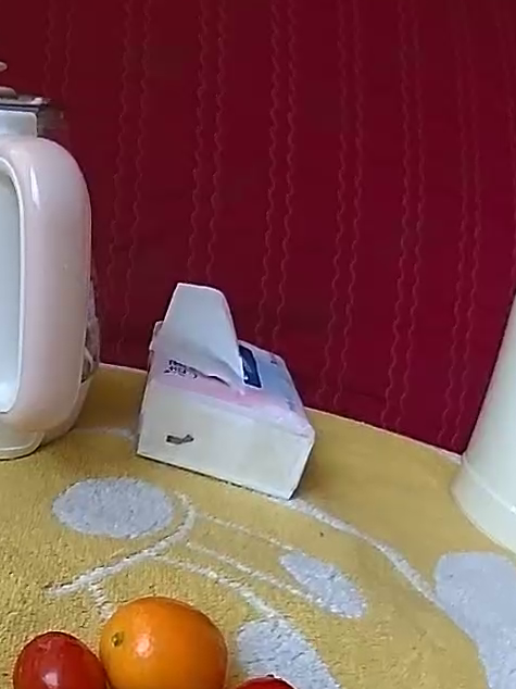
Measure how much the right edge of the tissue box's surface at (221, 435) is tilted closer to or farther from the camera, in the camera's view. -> farther from the camera by 2 degrees
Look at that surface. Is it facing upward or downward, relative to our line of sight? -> downward
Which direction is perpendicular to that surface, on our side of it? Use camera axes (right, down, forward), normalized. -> x=0.10, y=0.17, z=-0.98
